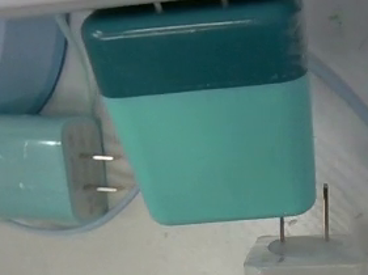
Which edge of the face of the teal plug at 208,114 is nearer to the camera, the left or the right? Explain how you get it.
Normal (right, down, forward): (-0.21, 0.33, -0.92)
Result: right
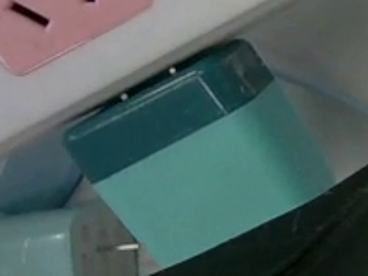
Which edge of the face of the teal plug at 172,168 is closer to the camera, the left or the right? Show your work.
Normal (right, down, forward): (-0.37, 0.33, -0.87)
Result: right
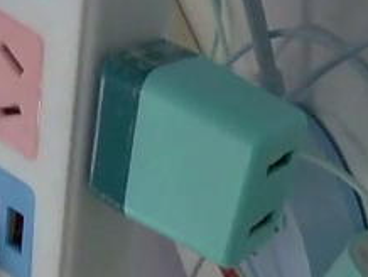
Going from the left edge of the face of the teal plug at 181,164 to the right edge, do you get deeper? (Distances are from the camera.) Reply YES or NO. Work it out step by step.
Normal (right, down, forward): (-0.62, 0.26, -0.74)
Result: NO
